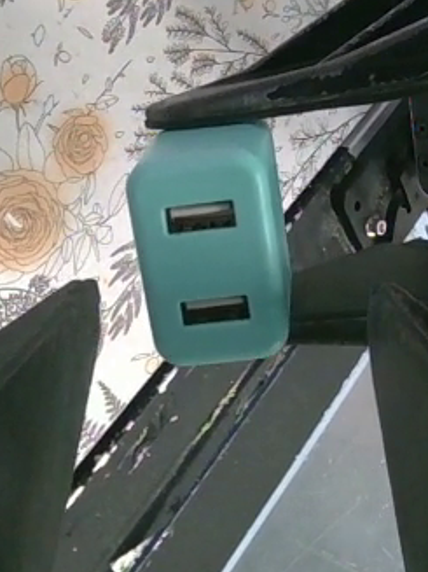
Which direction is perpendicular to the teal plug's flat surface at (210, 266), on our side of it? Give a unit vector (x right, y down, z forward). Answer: [-0.06, 0.36, -0.93]
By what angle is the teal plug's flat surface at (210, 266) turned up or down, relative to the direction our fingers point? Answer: 36 deg up
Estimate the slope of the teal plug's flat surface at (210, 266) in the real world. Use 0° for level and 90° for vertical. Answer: 46 deg
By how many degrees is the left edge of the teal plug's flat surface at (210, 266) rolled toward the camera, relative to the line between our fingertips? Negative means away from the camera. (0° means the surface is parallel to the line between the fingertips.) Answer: -1
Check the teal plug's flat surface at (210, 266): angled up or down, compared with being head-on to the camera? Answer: down
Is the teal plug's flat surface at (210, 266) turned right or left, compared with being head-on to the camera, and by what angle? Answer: 4 deg left
